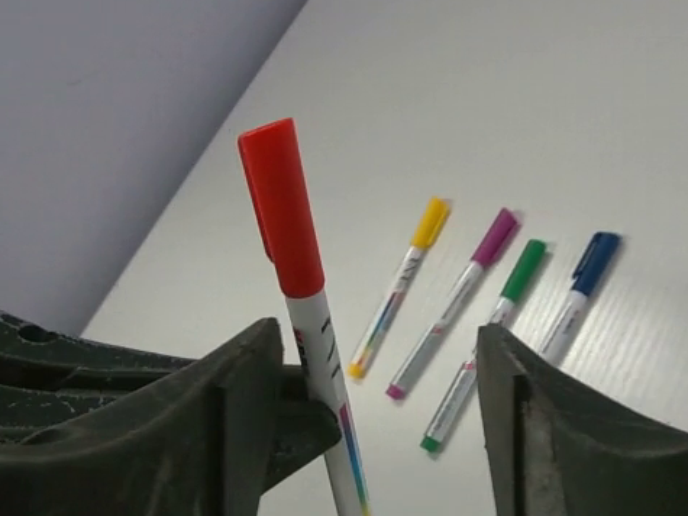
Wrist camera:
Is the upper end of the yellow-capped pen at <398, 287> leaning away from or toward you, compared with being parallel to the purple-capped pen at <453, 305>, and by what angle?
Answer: 5 deg away
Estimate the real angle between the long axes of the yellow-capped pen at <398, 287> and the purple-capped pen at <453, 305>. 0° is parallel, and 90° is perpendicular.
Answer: 8 deg
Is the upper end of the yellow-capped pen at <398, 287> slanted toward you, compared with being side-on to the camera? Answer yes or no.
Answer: No
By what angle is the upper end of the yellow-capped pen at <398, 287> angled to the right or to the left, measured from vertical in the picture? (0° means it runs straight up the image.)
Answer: 27 deg right
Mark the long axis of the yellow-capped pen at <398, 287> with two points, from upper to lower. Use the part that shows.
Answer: <443, 199> and <353, 377>
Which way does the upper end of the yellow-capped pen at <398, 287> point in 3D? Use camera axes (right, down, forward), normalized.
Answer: (0.46, -0.87, 0.16)
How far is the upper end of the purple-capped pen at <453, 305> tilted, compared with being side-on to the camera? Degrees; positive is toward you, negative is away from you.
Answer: -6
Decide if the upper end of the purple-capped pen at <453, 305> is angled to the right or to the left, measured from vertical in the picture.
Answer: Right
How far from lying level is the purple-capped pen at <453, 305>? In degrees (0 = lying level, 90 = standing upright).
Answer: 1 deg
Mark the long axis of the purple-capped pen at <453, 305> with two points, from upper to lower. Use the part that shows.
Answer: <512, 213> and <393, 399>
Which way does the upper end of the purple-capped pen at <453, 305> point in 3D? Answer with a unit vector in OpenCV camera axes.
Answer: (0.56, -0.83, 0.07)
